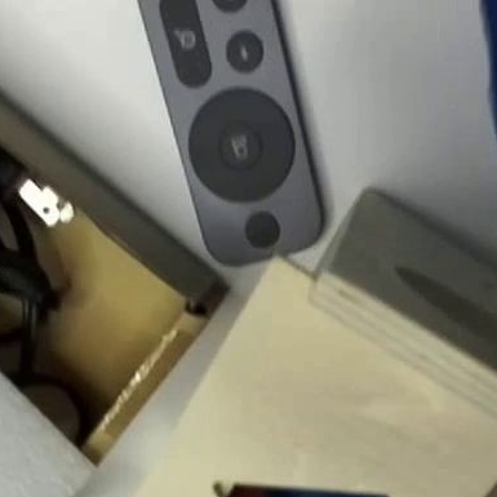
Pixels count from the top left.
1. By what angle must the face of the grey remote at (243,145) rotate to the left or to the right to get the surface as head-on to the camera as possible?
turn it 9° to the right
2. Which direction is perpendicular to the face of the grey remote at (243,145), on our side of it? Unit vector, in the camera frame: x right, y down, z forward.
(-0.16, 0.20, -0.97)
